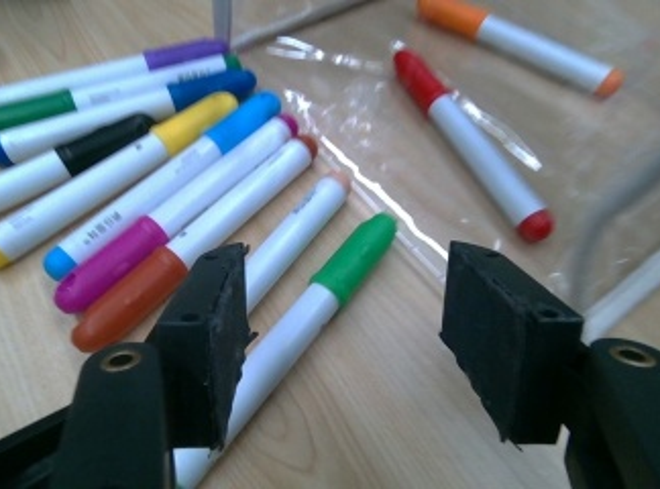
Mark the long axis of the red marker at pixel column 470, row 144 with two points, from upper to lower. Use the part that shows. column 395, row 54 and column 546, row 236
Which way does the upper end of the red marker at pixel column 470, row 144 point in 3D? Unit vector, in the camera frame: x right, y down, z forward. [-0.41, -0.79, 0.47]
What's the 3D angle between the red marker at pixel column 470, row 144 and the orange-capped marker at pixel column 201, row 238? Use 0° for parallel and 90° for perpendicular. 60°
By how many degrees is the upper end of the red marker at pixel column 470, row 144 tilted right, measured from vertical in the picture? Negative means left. -40
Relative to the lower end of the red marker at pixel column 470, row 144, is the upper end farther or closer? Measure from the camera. farther
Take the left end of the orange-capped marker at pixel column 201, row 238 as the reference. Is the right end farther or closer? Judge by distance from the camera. farther
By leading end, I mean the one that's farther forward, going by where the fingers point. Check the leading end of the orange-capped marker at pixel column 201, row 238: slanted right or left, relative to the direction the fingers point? right
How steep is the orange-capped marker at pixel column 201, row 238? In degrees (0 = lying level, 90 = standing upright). 2°
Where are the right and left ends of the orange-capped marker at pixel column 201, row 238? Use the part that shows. column 312, row 141 and column 77, row 346
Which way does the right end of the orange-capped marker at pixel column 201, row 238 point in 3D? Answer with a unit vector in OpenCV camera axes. [0.58, -0.63, 0.50]
